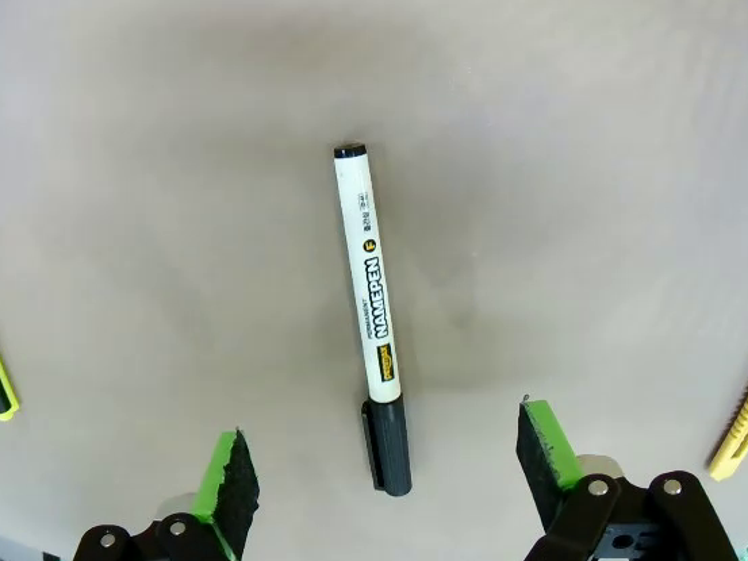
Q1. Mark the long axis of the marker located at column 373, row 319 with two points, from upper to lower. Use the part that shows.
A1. column 352, row 143 and column 392, row 496

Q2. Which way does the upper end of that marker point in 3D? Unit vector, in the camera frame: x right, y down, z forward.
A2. [-0.10, -0.93, -0.36]

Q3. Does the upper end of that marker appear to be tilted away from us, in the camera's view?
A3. Nope.

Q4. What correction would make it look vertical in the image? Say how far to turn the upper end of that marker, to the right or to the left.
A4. Turn it to the right by 6°.

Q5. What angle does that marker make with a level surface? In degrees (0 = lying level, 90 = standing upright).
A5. 2°.

